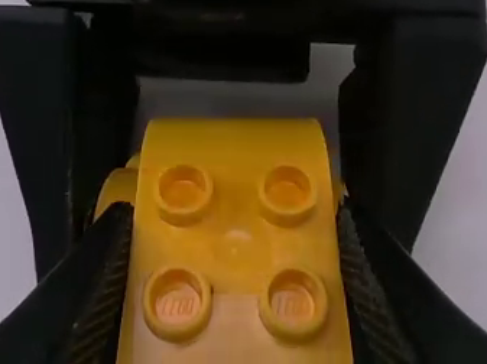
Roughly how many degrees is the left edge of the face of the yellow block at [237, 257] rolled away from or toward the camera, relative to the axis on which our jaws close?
toward by 3°
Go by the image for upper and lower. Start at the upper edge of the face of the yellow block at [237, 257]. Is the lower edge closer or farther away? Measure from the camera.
closer
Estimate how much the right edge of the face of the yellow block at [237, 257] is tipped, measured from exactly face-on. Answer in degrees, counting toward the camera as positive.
-3
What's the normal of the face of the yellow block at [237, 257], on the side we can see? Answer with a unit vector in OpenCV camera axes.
(0.05, -0.46, -0.88)
